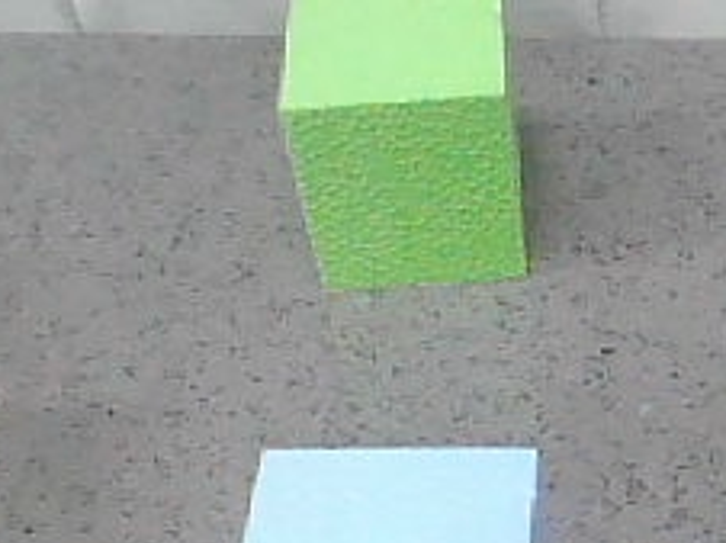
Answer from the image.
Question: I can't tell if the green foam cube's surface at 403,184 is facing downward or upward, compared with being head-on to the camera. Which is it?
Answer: down

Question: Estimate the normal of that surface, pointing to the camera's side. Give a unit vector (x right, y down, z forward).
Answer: [-0.03, 0.63, -0.78]

